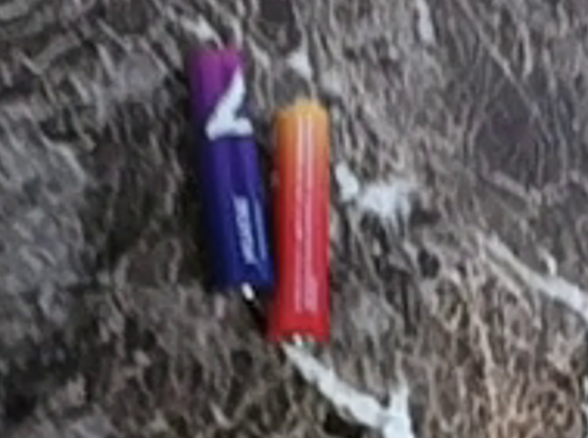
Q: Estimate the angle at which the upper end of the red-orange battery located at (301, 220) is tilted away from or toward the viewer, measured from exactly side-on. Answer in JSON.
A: {"direction": "away", "degrees": 21}
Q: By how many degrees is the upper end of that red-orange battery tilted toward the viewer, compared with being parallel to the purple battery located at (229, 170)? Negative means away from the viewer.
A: -7
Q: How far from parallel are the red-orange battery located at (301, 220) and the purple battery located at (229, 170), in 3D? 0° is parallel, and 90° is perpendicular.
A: 11°
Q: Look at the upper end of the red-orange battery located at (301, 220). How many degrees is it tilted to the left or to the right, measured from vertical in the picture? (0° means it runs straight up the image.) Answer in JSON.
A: {"direction": "none", "degrees": 0}
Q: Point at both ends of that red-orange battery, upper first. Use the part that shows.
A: (302, 100) and (300, 340)
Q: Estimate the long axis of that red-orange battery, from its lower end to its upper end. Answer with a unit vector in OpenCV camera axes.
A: [0.01, -0.93, 0.36]
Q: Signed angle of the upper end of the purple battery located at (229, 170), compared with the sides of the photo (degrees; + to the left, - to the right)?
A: 8
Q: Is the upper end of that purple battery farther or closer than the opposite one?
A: farther
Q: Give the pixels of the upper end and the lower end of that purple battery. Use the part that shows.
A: (212, 46) and (246, 293)
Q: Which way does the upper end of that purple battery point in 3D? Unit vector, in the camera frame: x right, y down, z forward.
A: [-0.14, -0.96, 0.25]
